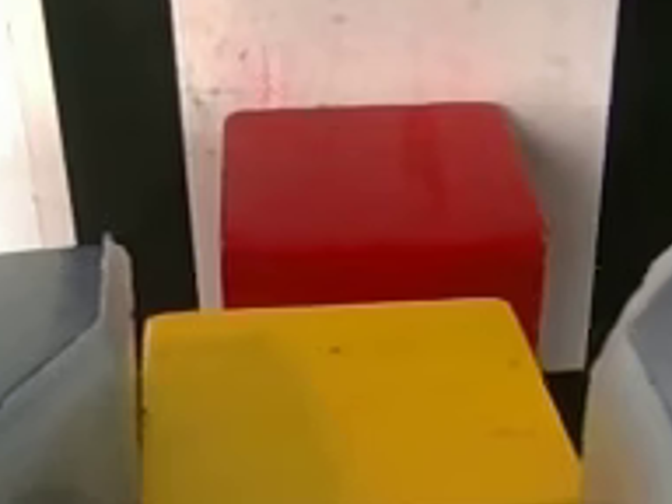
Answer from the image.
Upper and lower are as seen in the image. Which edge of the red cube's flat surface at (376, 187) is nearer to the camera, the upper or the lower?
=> the lower edge
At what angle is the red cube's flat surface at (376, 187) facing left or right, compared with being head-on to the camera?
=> right by 1 degree
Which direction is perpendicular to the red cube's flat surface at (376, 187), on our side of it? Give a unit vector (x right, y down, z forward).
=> x=0.00, y=-0.85, z=-0.53
